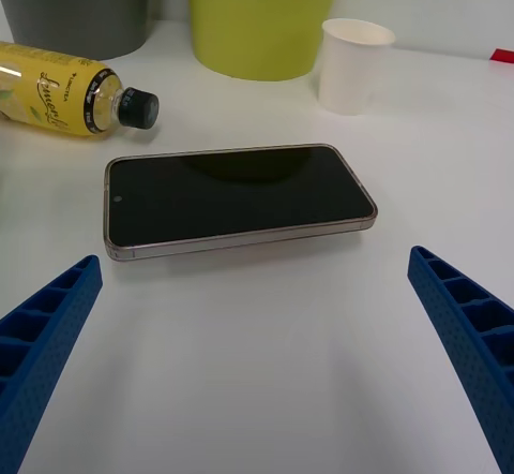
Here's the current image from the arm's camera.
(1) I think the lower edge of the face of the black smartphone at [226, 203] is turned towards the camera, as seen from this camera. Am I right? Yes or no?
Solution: Yes
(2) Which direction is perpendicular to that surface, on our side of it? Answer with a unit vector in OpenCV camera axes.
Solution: (0.11, -0.68, -0.72)
